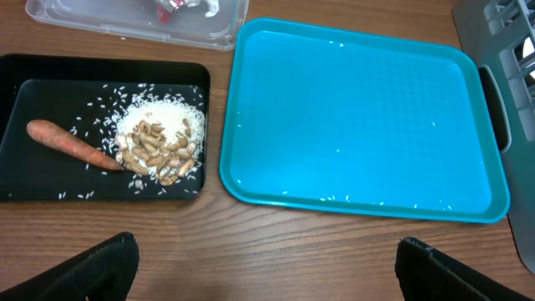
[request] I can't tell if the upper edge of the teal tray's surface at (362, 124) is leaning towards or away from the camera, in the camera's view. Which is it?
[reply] away
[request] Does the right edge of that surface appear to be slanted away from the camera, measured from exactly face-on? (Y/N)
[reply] Y
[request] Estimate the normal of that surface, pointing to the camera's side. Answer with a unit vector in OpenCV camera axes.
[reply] [0.12, -0.35, -0.93]
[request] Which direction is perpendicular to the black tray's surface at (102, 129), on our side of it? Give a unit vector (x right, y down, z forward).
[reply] [0.12, -0.34, -0.93]
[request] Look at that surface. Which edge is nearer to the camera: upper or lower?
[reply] lower
